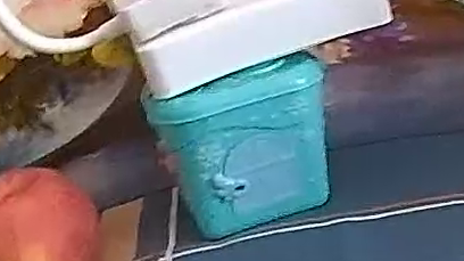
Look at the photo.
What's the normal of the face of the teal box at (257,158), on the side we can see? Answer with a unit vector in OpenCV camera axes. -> x=0.24, y=0.37, z=-0.90
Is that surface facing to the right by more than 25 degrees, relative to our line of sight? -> Nope
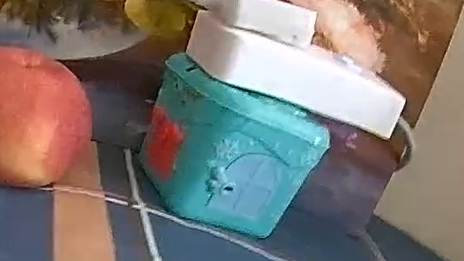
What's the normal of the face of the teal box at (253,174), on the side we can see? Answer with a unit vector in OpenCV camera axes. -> x=0.35, y=0.46, z=-0.82
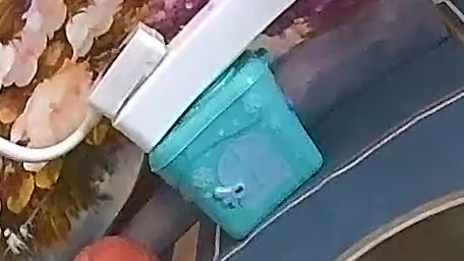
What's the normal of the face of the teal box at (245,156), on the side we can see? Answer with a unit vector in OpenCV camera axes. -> x=0.17, y=0.28, z=-0.95
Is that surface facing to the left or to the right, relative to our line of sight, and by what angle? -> To the right by 12 degrees
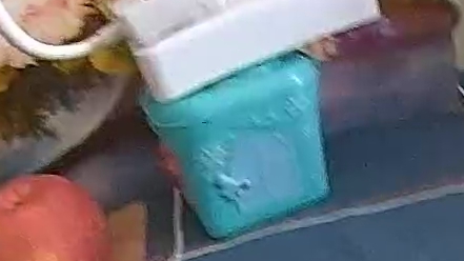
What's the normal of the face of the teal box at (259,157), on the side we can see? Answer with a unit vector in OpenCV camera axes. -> x=0.30, y=0.34, z=-0.89
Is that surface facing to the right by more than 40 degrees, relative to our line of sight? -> Nope
